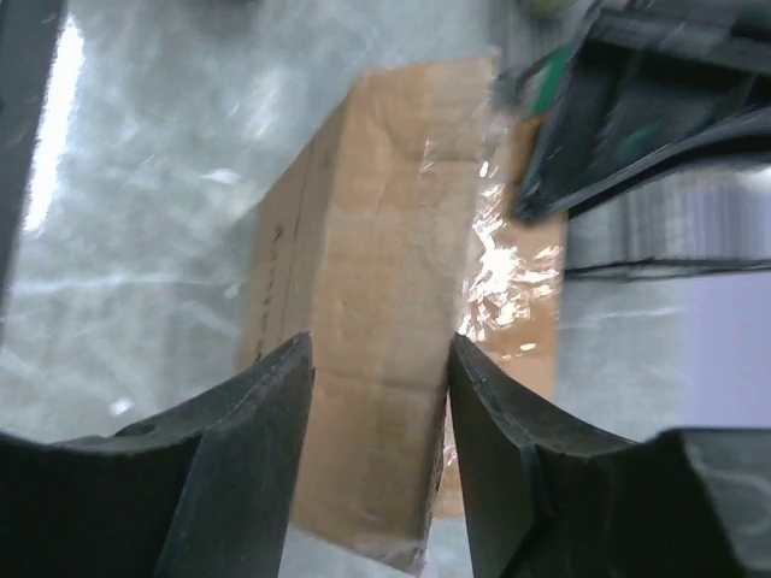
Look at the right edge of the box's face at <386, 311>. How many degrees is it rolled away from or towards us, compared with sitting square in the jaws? 8 deg towards
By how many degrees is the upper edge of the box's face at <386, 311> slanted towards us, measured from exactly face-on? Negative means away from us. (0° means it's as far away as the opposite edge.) -8
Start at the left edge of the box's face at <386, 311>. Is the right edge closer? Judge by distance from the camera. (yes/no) yes
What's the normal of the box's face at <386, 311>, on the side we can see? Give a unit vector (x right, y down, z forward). [-0.17, -0.19, -0.97]
